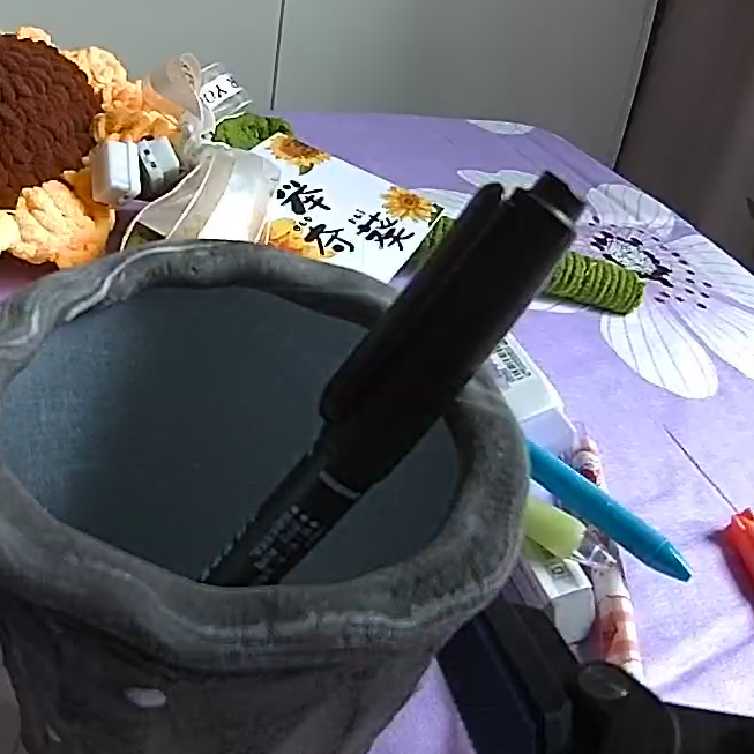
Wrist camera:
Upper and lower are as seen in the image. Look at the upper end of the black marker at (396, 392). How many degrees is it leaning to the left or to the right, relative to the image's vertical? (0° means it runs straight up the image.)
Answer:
38 degrees to the right
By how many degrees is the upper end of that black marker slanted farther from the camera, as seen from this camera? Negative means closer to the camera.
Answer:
-24
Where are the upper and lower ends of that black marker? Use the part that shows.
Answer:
(554, 175) and (225, 600)
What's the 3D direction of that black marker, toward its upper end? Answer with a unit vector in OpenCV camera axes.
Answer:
x=0.57, y=-0.75, z=-0.35
